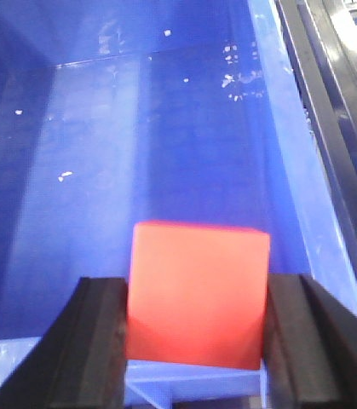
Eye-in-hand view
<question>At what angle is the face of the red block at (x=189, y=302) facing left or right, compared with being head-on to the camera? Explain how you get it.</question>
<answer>Normal (right, down, forward): x=-0.11, y=0.07, z=-0.99
Result: left by 5 degrees</answer>
